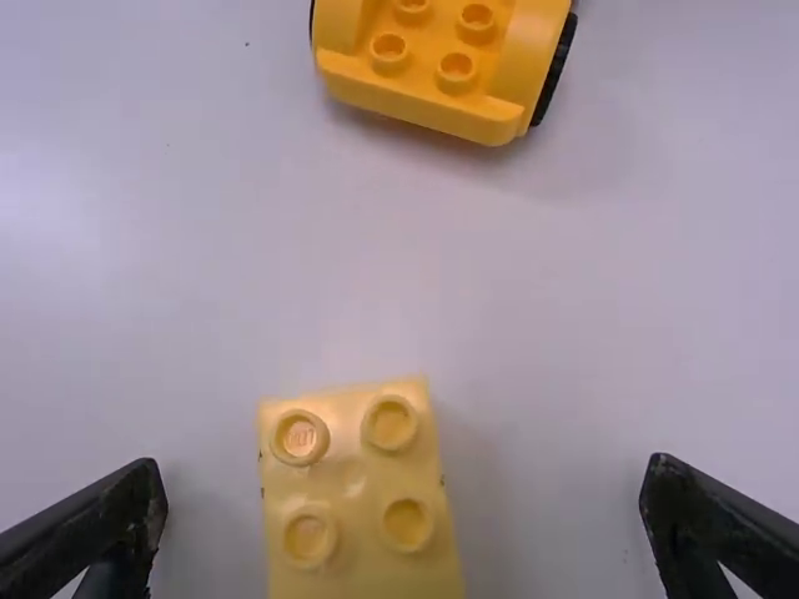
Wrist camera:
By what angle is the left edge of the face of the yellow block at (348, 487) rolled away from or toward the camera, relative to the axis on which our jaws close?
Toward by 5 degrees
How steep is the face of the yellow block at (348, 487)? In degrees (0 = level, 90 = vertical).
5 degrees
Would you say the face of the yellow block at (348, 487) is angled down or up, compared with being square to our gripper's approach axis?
Up
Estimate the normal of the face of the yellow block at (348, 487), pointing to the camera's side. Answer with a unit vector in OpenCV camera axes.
[0.07, -0.28, -0.96]
